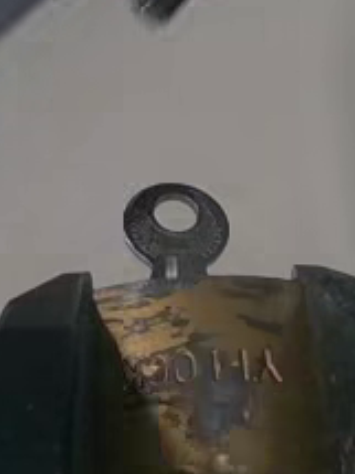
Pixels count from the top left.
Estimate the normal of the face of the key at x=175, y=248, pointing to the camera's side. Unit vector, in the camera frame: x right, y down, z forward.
x=-0.01, y=-0.43, z=-0.90
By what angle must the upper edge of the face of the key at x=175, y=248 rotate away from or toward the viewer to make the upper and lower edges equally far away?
Turn it toward the viewer by 25°
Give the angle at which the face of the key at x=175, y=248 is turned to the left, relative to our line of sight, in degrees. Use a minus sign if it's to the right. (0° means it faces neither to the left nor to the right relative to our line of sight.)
1
